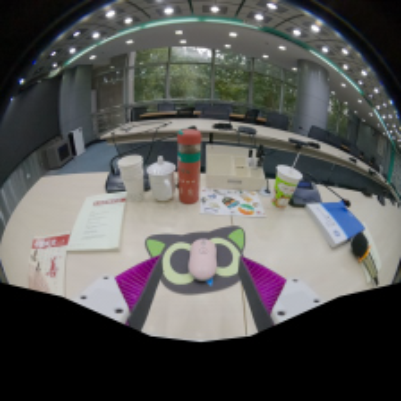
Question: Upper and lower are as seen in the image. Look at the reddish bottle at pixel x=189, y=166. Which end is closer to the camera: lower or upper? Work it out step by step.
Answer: Ends: upper x=189, y=129; lower x=189, y=203
Axis, lower to upper (right, down, forward): (0.04, -0.84, -0.54)
Result: The upper end.

